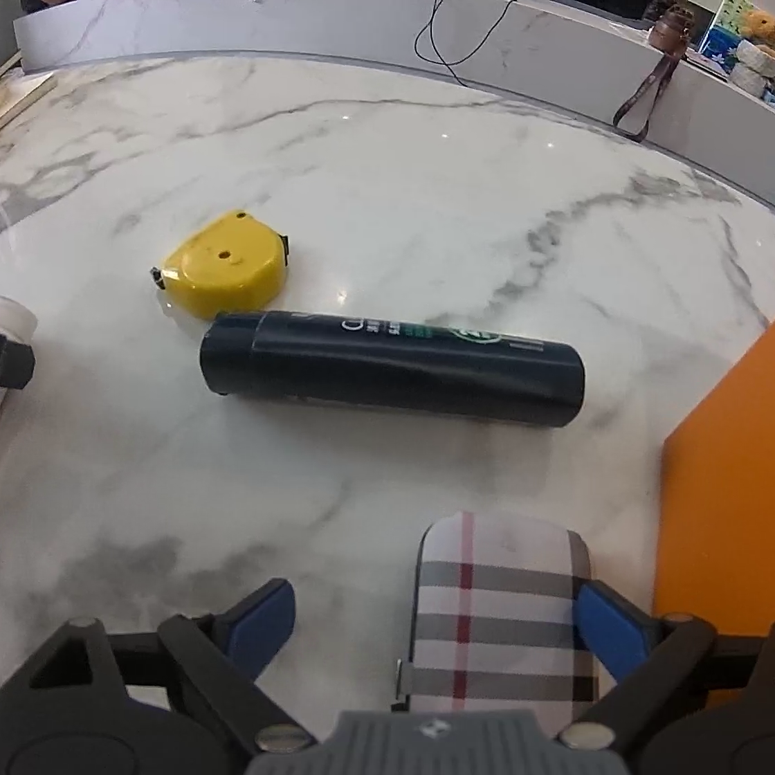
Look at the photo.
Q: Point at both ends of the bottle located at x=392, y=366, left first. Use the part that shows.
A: x=200, y=353 and x=584, y=388
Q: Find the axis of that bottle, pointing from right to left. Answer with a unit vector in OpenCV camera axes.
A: [-1.00, -0.09, -0.04]
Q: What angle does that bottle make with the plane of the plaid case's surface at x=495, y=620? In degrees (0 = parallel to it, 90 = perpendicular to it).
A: 0°
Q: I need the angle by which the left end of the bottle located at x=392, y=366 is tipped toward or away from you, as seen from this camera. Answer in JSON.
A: {"direction": "toward", "degrees": 3}
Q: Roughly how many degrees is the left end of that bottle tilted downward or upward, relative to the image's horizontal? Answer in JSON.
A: {"direction": "up", "degrees": 5}
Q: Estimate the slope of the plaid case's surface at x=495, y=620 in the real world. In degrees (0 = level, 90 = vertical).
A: 2°
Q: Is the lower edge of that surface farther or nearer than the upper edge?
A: nearer
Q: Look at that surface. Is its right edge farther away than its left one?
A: yes
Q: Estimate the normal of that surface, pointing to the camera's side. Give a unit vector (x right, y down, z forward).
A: [0.08, -0.60, -0.79]
